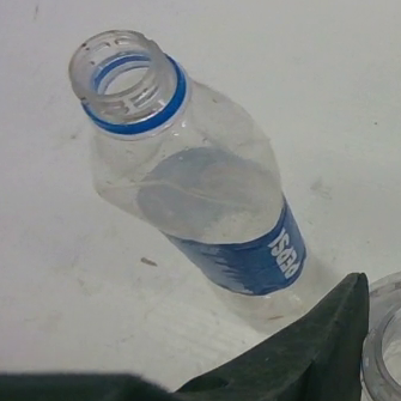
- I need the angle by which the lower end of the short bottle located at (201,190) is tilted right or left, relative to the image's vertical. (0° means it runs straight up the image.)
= 37 deg right
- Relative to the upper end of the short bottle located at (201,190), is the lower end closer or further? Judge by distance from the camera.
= Further
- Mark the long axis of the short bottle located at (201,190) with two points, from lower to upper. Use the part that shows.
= (297,317) and (88,39)
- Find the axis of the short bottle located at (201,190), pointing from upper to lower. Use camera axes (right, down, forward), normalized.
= x=0.38, y=0.53, z=0.76
